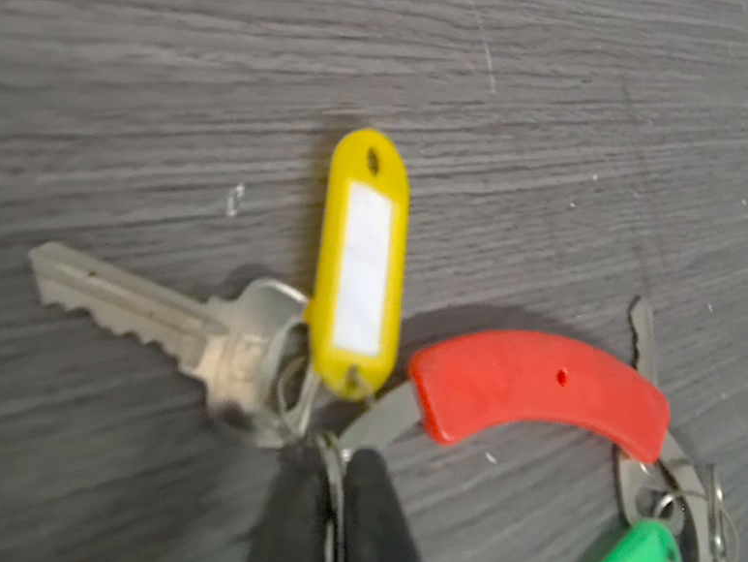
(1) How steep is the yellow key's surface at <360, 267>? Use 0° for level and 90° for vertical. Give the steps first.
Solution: Normal (right, down, forward): x=0.63, y=-0.07, z=-0.77
Up: x=0.61, y=-0.10, z=-0.79
Result: 2°
